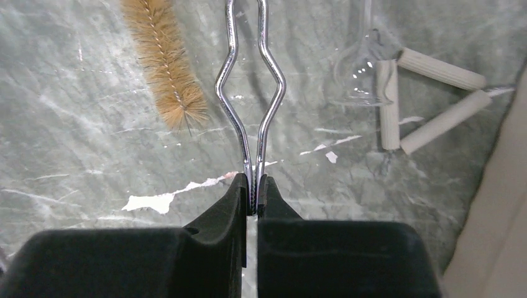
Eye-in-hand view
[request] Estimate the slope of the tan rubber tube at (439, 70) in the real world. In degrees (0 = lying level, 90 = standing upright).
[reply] 1 deg
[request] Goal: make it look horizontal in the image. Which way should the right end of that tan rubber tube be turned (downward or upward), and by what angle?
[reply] turn it upward by 20 deg
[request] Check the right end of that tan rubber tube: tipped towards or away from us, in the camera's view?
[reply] away from us
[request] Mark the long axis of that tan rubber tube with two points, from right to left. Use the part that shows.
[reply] (484, 86) and (399, 56)
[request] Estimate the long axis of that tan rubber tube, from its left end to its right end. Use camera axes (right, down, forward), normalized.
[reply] (0.95, 0.29, 0.07)
